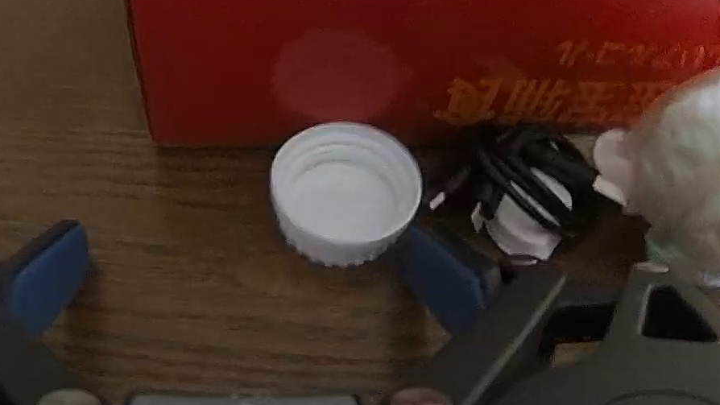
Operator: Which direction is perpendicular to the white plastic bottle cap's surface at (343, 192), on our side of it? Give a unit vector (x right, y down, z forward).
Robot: [0.12, -0.51, -0.85]
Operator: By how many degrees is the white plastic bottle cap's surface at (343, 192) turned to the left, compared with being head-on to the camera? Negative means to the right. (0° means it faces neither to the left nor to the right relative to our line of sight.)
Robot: -7
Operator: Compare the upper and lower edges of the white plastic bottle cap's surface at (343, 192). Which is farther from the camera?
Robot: the upper edge
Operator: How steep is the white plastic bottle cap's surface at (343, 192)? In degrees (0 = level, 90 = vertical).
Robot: 5°
